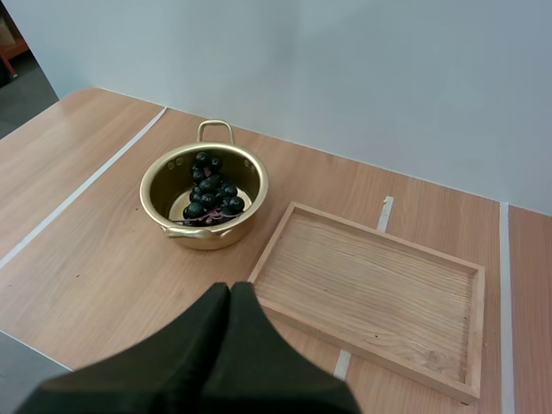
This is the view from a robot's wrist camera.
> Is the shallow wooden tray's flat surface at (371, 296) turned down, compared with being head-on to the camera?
no
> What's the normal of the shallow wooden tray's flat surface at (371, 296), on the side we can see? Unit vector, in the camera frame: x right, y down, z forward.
(0.01, -0.64, -0.77)
